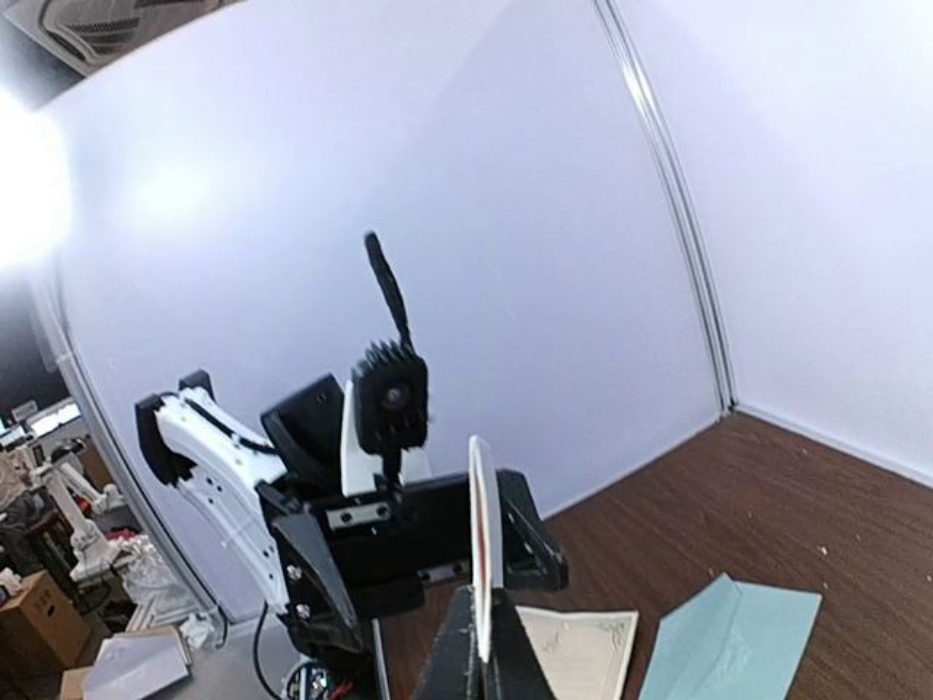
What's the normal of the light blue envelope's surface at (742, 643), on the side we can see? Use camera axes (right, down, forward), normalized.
(-0.34, -0.91, -0.24)

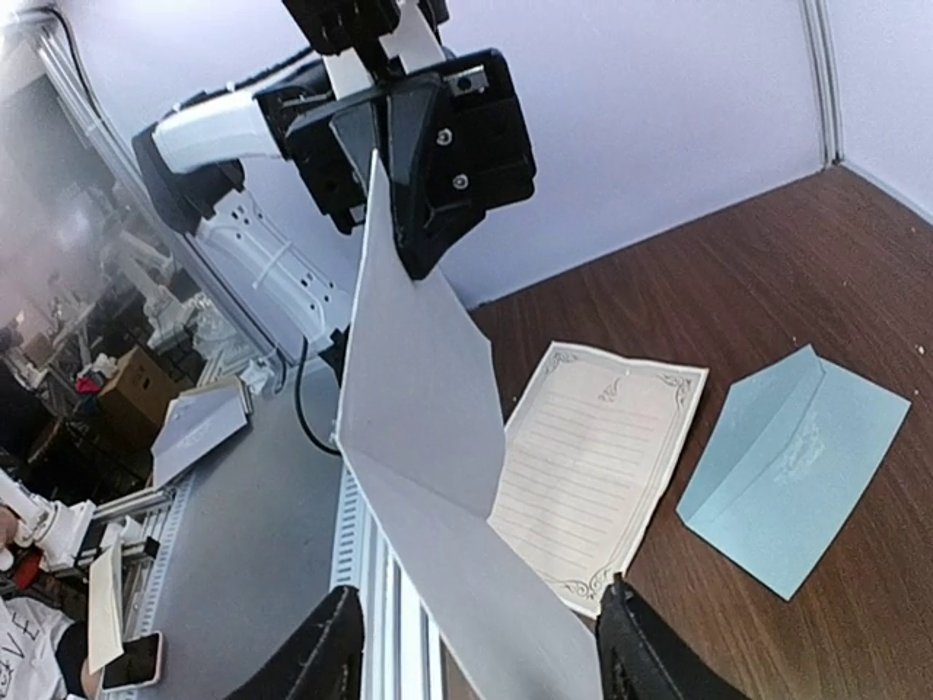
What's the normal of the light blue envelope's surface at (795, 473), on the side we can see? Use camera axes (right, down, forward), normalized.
(-0.42, -0.68, -0.60)

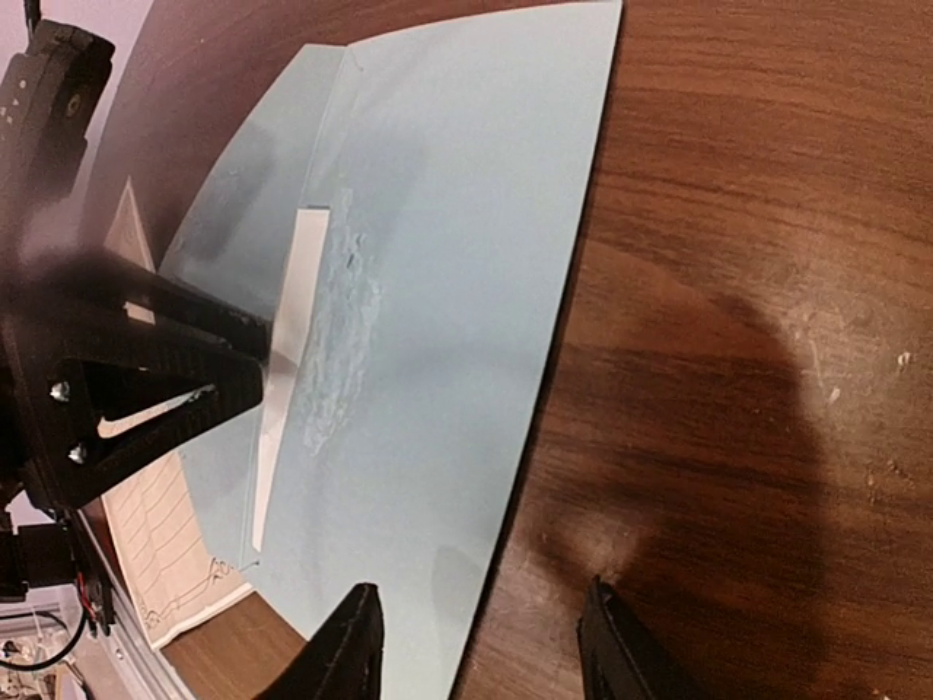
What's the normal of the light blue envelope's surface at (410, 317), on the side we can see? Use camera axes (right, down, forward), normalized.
(-0.54, -0.06, -0.84)

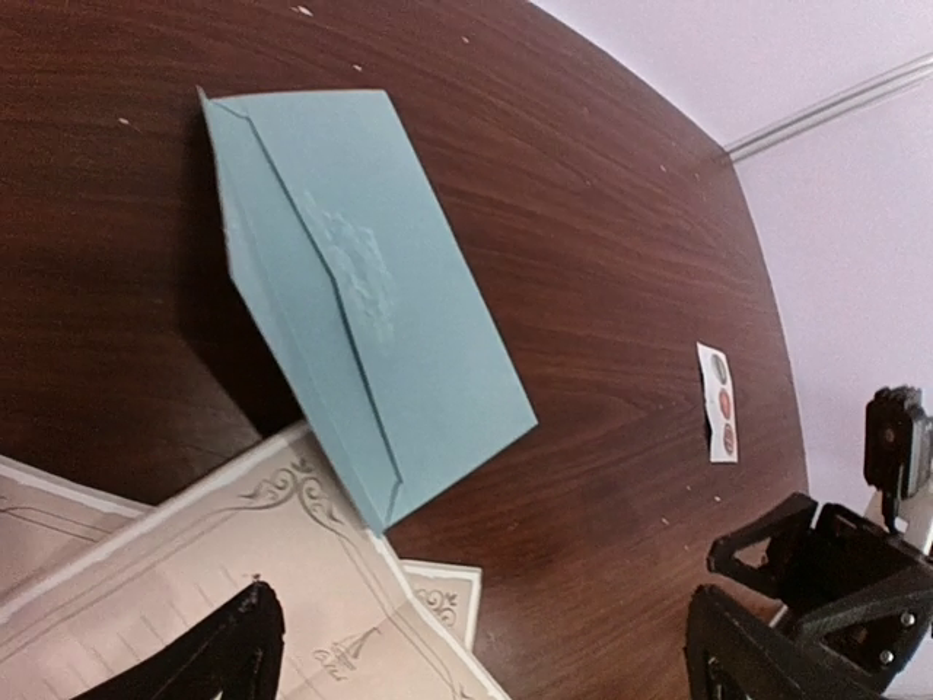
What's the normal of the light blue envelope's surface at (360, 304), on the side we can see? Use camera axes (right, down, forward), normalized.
(0.60, -0.25, -0.76)

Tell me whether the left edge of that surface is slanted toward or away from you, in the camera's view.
toward

